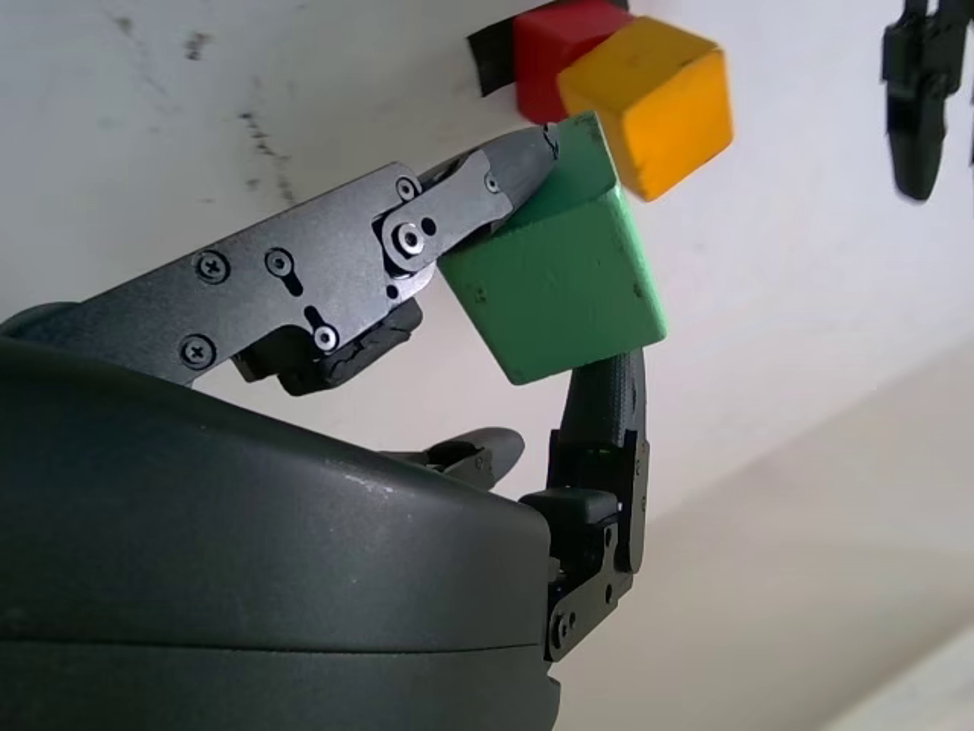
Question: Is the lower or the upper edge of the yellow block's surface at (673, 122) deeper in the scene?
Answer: The lower edge.

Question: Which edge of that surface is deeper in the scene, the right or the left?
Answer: The right edge.

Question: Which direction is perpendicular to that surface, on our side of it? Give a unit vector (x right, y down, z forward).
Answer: [0.40, 0.57, -0.72]

